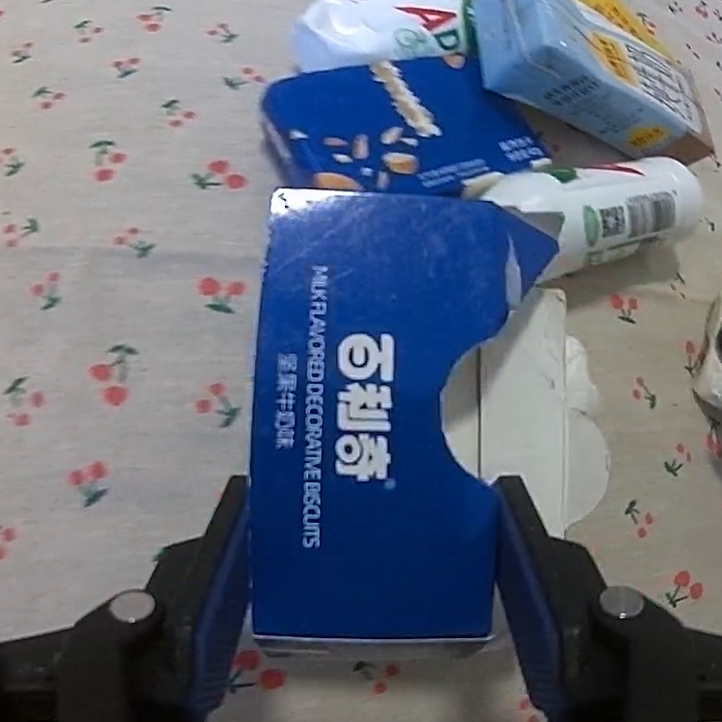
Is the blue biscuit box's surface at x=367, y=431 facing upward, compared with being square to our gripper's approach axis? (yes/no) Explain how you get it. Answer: Normal (right, down, forward): x=0.06, y=-0.13, z=-0.99
Fingers: x=0.01, y=-0.29, z=0.96
Result: Yes.
